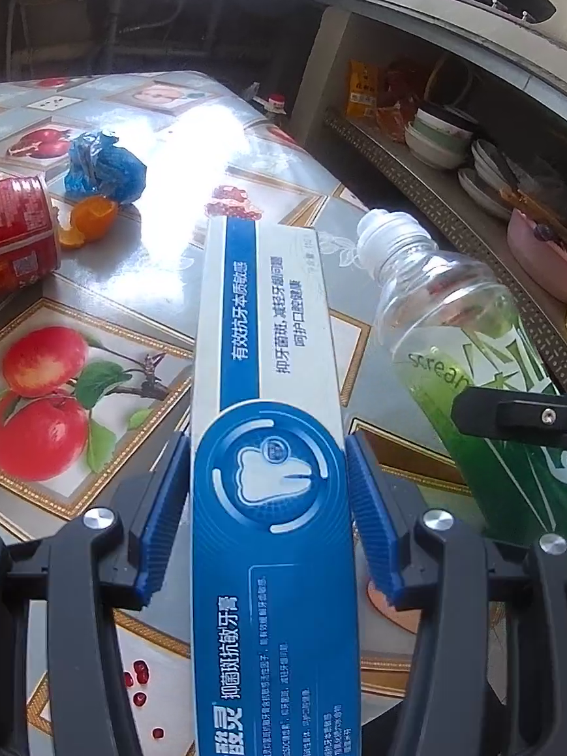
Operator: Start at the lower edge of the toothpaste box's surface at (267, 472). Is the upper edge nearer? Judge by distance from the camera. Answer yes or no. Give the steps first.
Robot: Normal (right, down, forward): [0.21, -0.46, -0.86]
Result: No
